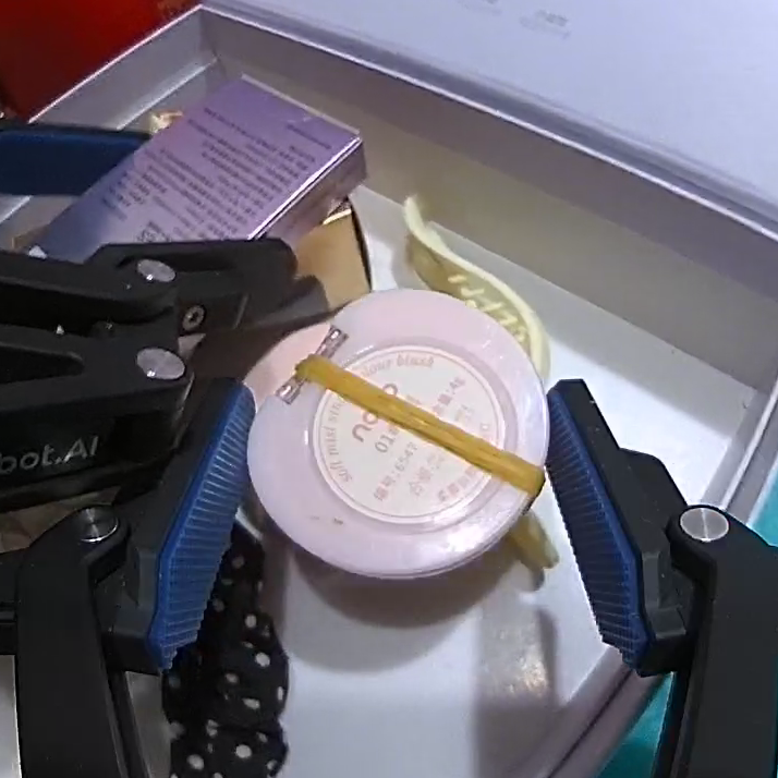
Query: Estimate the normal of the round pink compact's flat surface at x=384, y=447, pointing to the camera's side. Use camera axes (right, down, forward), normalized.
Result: x=-0.10, y=-0.39, z=-0.91
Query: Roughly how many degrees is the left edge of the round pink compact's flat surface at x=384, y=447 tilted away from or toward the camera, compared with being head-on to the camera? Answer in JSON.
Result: {"direction": "away", "degrees": 6}
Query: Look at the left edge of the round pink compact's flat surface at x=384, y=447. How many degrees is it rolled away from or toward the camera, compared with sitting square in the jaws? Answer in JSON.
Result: {"direction": "away", "degrees": 5}
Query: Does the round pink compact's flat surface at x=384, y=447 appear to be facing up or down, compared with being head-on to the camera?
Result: up
